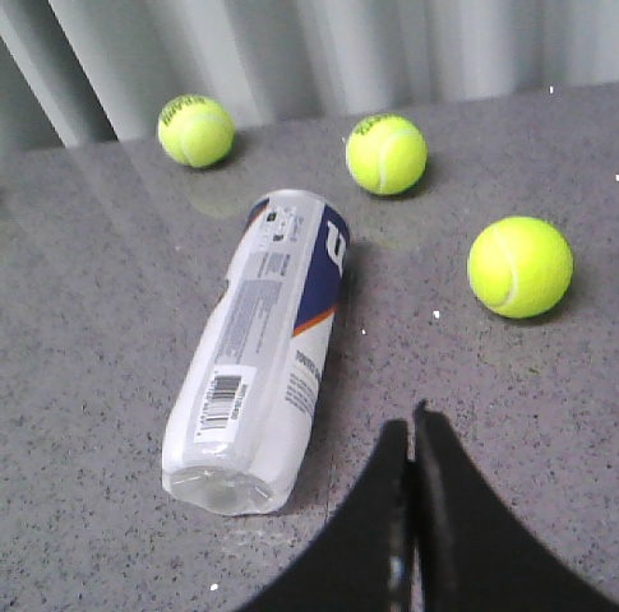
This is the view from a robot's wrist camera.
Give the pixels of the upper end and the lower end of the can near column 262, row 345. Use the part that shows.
column 310, row 192 and column 210, row 511
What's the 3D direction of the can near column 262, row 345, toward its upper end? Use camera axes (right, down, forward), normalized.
(0.19, -0.75, 0.63)
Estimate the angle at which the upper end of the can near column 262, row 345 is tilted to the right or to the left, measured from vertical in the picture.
Right by 17°
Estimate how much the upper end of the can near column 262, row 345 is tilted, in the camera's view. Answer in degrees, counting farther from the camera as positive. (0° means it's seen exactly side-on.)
37
